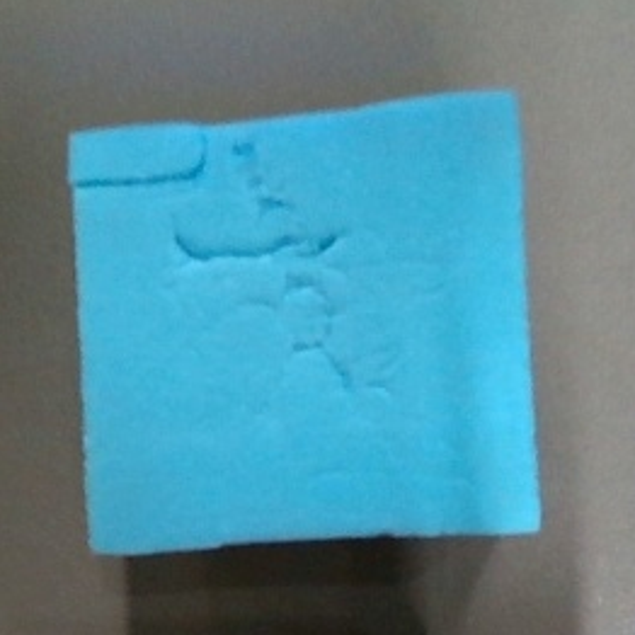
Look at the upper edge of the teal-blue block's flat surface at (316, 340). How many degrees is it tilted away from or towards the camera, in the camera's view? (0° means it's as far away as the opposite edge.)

10 degrees away

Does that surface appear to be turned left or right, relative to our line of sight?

left

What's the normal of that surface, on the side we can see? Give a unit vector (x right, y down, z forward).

x=-0.15, y=-0.19, z=-0.97

